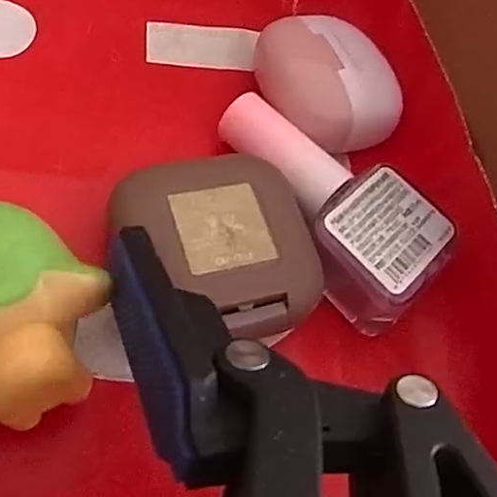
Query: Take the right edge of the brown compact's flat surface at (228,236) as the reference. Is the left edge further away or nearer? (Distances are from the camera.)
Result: Nearer.
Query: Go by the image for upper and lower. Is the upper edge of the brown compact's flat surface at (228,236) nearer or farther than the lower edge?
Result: Farther.
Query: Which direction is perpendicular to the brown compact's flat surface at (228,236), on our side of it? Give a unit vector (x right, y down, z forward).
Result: (0.29, -0.50, -0.82)
